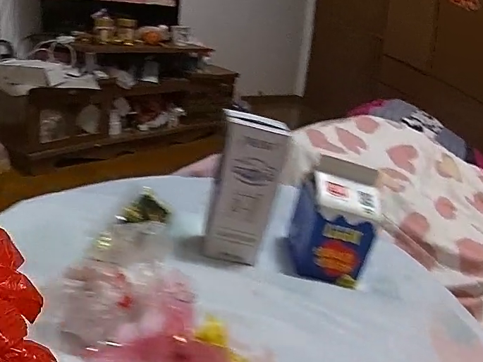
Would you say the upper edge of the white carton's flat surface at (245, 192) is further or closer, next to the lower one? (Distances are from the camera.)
Closer.
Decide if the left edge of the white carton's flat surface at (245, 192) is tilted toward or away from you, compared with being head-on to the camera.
Toward me.
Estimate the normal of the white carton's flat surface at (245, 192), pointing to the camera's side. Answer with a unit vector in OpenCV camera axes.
x=0.13, y=0.39, z=-0.91
